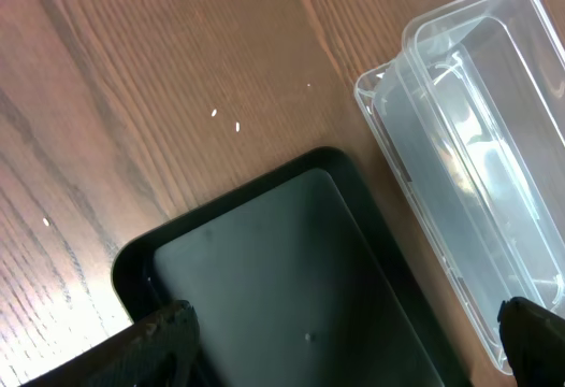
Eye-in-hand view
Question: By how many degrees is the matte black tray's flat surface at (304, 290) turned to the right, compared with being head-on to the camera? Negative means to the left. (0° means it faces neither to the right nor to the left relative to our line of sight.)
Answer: 11

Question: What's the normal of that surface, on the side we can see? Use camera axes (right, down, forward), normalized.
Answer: [0.13, -0.12, -0.98]

